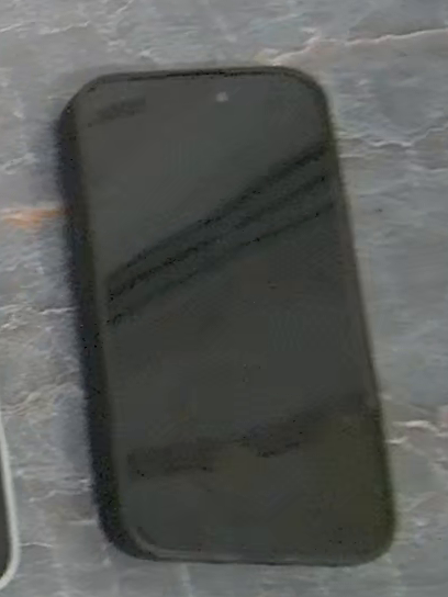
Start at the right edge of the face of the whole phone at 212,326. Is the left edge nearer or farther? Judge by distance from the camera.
Nearer.

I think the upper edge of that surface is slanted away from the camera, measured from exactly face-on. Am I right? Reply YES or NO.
YES

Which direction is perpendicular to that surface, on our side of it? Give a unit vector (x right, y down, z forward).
x=0.62, y=-0.35, z=-0.71

